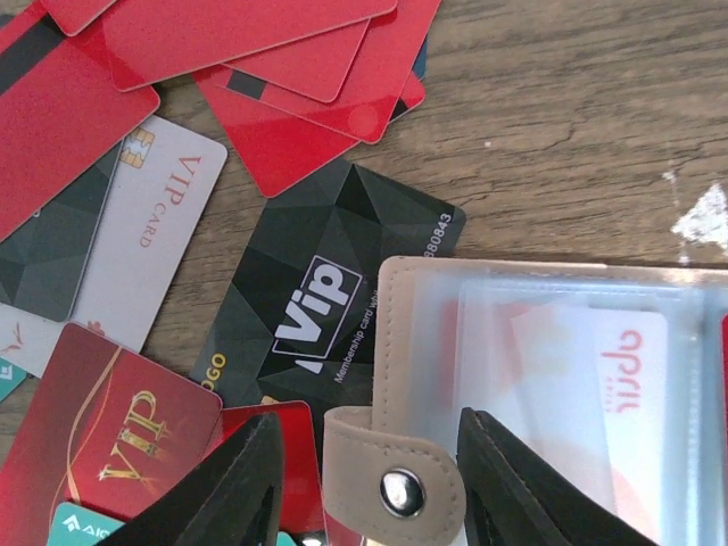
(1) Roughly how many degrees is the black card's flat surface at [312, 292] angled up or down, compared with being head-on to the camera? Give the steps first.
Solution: Normal (right, down, forward): [-0.12, -0.05, -0.99]
Result: 0°
